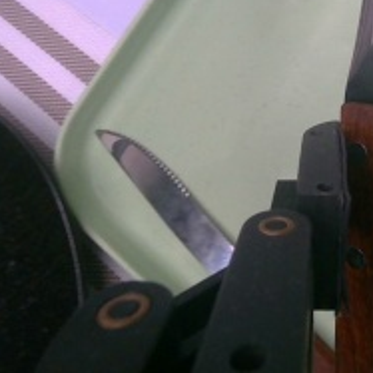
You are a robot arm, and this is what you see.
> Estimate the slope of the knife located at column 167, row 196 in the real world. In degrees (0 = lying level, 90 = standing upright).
0°
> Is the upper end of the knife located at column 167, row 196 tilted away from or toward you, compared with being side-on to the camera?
Away
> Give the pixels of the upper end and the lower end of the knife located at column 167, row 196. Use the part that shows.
column 106, row 125 and column 227, row 263
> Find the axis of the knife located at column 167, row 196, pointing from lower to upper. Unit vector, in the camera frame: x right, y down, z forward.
(-0.61, -0.70, 0.37)
